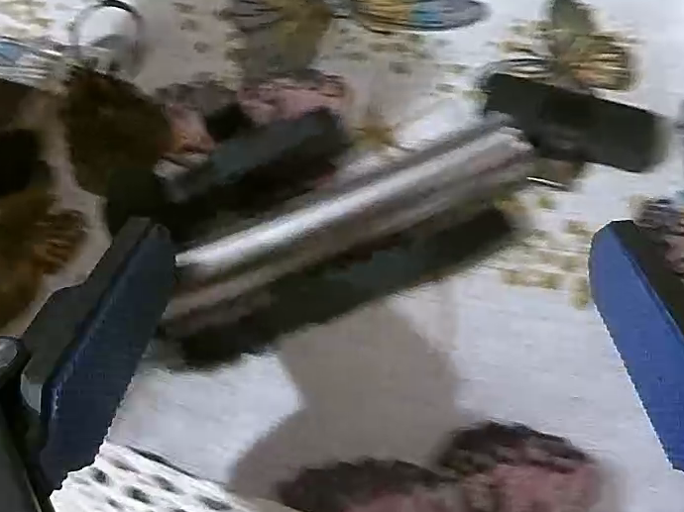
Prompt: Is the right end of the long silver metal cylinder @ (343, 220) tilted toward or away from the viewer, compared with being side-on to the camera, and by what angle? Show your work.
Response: Ends: right (530, 139); left (154, 293)
Axis, left to right (right, down, forward): [0.92, -0.39, 0.04]
Result: 4° away from the viewer

